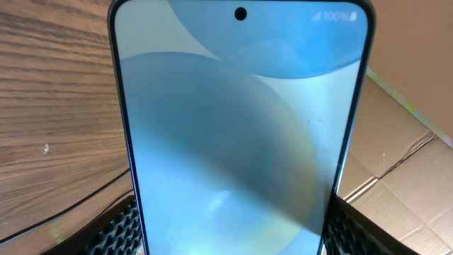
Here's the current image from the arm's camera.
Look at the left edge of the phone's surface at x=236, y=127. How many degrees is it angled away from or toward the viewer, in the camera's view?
1 degree away
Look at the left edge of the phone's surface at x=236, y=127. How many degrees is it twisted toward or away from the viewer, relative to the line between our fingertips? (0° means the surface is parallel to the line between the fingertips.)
3 degrees away
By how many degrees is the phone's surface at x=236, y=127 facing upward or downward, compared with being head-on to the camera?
22 degrees down
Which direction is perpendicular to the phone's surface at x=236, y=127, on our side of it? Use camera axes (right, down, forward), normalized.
[-0.06, 0.37, -0.93]
